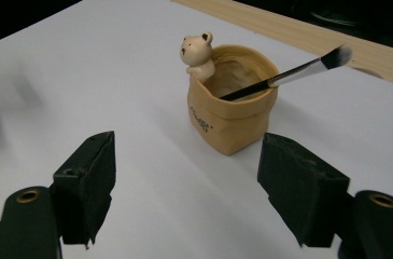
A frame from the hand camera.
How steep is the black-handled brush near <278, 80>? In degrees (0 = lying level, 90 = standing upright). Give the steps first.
Ends: right <352, 53>; left <221, 100>
Axis, left to right (right, down, forward): [0.51, -0.11, -0.85]
Up: [-0.07, -0.60, -0.79]
Result: 45°.
